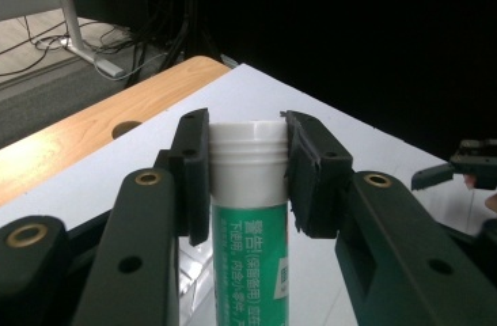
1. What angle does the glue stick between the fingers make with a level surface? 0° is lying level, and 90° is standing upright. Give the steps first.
Ends: upper (246,121); lower (254,325)
Axis, lower to upper (right, down, forward): (-0.04, -1.00, -0.08)
Up: (0.18, -0.67, -0.72)
Result: 46 deg
